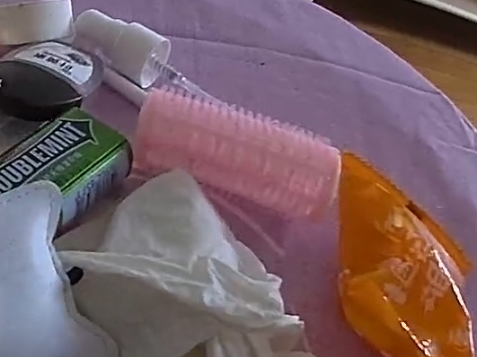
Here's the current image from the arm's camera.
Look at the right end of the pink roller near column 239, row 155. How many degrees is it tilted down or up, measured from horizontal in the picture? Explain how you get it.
Ends: right column 336, row 193; left column 138, row 121
Result: down by 20°
